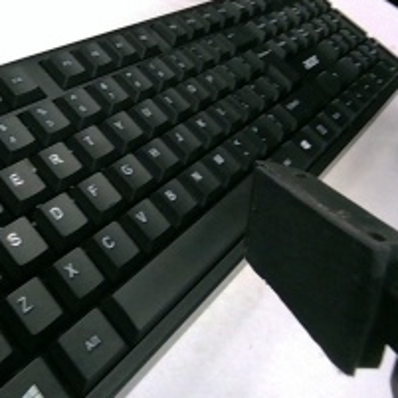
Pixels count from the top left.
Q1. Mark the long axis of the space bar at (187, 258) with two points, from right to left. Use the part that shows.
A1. (257, 189) and (117, 328)

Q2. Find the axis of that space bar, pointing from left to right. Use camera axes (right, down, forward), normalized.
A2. x=0.51, y=-0.46, z=0.73

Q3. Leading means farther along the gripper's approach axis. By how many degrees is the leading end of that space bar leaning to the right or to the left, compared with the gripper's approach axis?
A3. to the right by 45°

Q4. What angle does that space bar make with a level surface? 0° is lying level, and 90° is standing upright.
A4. 0°

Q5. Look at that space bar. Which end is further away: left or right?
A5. the right end

